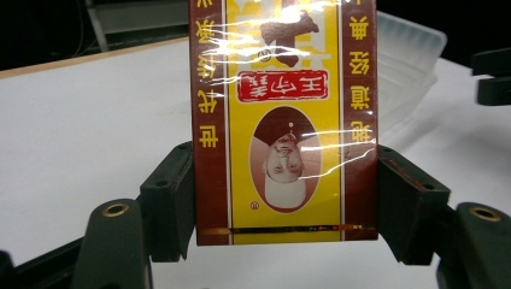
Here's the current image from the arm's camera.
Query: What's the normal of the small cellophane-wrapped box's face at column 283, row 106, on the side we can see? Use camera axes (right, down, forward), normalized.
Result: x=0.01, y=0.13, z=-0.99
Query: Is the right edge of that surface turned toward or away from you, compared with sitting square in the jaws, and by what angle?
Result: 0 degrees
